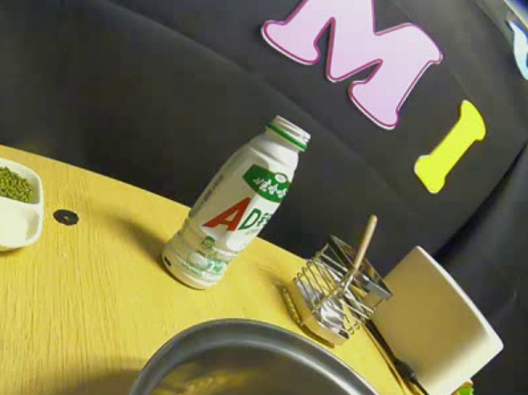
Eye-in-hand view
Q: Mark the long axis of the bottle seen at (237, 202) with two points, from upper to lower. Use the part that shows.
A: (290, 122) and (181, 281)
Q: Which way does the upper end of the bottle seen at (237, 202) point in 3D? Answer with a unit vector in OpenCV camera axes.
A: x=0.54, y=-0.84, z=-0.08
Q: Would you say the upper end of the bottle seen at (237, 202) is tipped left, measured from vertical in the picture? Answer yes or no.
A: no
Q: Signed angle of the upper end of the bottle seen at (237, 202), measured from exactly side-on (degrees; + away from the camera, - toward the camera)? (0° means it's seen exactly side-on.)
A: -7
